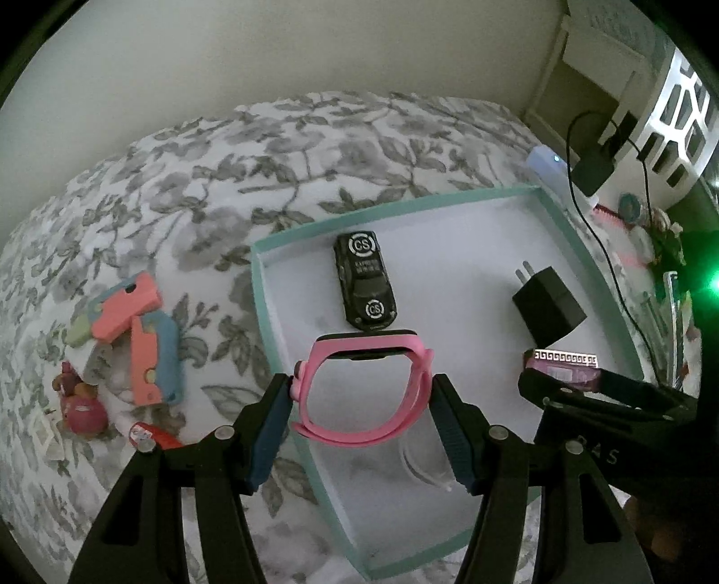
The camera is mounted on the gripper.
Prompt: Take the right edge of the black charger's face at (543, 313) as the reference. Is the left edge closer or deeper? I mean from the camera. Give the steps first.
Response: Normal (right, down, forward): x=-0.92, y=0.30, z=-0.24
Result: Deeper

